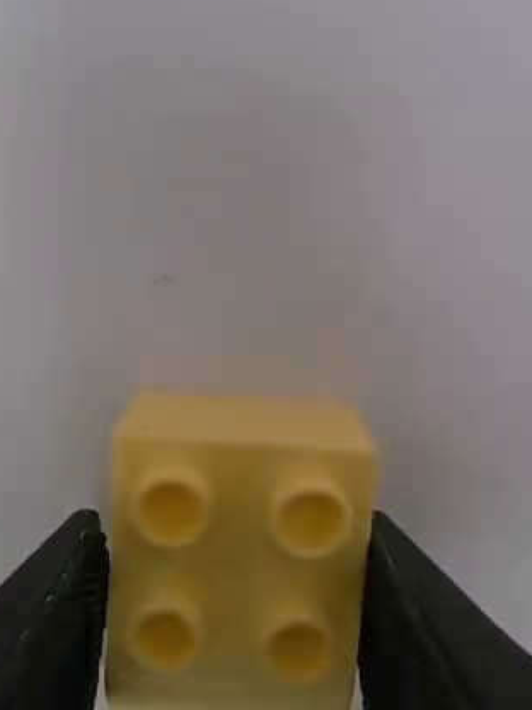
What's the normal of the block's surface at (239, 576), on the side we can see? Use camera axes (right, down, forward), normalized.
(0.00, 0.24, -0.97)

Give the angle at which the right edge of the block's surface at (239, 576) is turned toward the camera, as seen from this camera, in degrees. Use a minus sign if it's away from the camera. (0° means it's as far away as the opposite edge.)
2

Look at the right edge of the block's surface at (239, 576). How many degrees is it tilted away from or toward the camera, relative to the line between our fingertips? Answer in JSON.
{"direction": "toward", "degrees": 3}

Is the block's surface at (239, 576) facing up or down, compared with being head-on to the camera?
down

